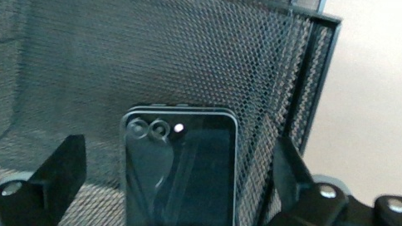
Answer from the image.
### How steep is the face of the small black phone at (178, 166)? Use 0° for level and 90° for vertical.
2°

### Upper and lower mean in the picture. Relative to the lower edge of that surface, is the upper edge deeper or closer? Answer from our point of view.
closer

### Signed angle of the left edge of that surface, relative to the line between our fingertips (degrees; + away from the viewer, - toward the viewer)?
-1

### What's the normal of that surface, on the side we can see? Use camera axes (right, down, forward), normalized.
(0.01, 0.37, -0.93)

